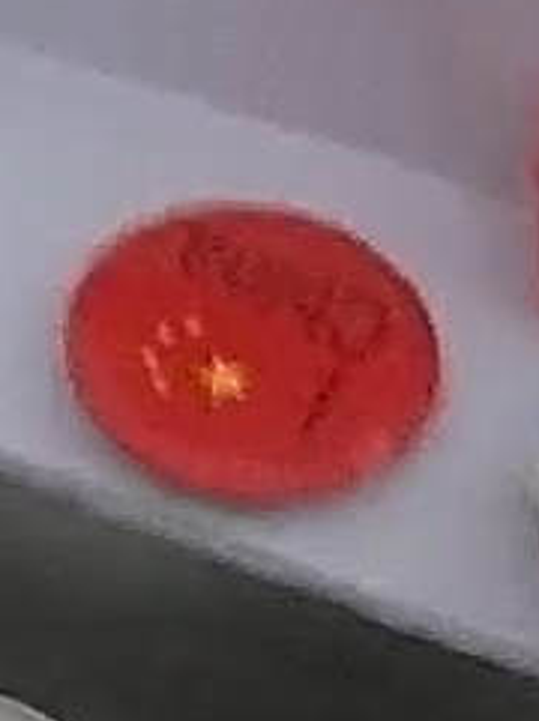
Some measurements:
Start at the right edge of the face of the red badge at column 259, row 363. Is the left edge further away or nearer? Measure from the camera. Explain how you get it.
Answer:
Normal (right, down, forward): (0.12, -0.61, -0.78)
Result: Nearer
